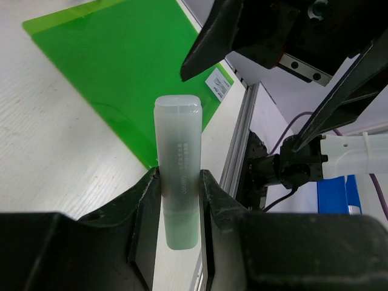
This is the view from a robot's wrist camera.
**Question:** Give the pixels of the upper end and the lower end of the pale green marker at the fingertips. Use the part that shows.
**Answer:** 175,95 and 184,249

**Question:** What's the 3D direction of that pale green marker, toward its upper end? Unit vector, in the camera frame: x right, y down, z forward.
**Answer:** (-0.02, -0.85, -0.52)

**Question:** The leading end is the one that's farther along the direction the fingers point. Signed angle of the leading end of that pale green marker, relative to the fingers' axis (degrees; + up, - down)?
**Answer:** 71

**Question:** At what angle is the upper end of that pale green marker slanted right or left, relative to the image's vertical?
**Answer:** 3° left.

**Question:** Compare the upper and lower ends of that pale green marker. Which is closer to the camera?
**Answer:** Upper.

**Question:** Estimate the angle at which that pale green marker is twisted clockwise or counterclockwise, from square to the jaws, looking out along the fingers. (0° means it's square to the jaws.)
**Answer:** 1° counterclockwise.

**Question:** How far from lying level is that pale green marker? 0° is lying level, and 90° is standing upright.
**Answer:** 32°.

